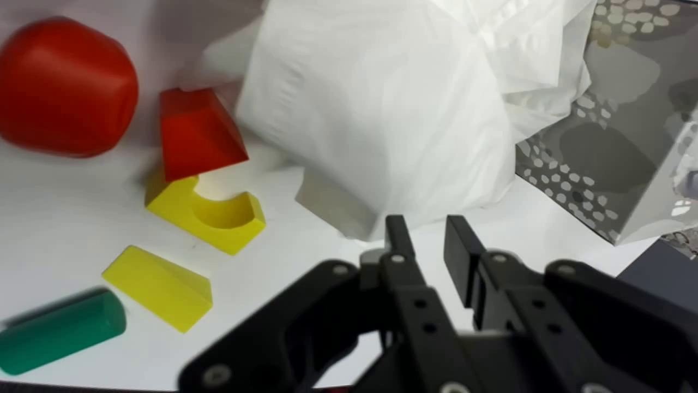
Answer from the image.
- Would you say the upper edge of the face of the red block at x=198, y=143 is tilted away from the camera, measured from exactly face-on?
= no
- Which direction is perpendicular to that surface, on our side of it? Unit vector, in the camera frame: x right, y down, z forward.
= x=0.42, y=0.48, z=-0.77
